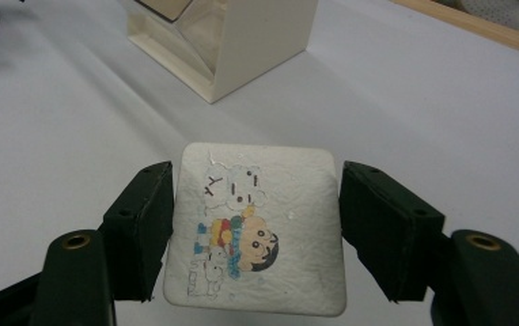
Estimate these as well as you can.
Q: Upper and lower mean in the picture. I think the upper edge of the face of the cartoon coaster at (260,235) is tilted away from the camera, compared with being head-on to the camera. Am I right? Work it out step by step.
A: Normal (right, down, forward): (0.07, -0.44, -0.90)
Result: yes
